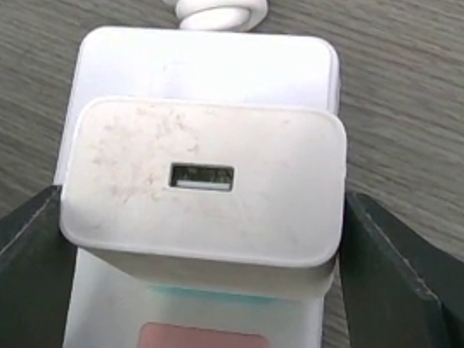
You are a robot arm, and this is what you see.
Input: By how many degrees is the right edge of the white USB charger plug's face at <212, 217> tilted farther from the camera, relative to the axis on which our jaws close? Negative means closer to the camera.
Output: -8
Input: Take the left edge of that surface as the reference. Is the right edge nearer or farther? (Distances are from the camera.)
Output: nearer
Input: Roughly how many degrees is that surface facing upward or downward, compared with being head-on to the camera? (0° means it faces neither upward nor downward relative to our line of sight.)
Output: 11° up
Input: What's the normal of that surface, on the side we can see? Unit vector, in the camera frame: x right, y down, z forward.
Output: [-0.11, -0.24, -0.96]
